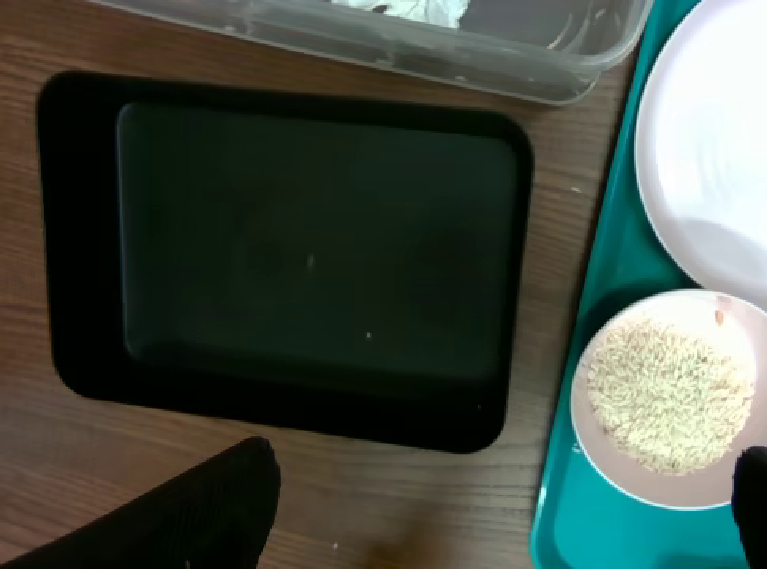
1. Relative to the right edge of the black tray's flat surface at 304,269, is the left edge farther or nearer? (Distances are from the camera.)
farther
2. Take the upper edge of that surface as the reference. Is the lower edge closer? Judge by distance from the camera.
no
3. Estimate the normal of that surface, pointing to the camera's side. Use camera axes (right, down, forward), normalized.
x=-0.31, y=0.18, z=-0.93
